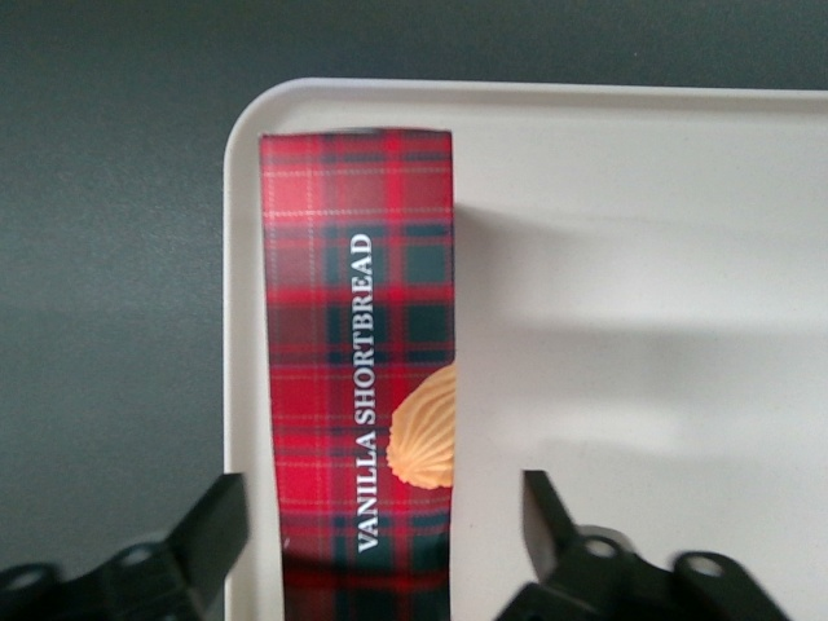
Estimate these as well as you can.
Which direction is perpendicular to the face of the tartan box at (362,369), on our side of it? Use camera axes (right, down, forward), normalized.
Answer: x=0.01, y=0.04, z=-1.00
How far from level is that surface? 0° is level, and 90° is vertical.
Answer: 2°
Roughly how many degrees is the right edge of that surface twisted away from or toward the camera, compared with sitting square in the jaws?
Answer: 1° away
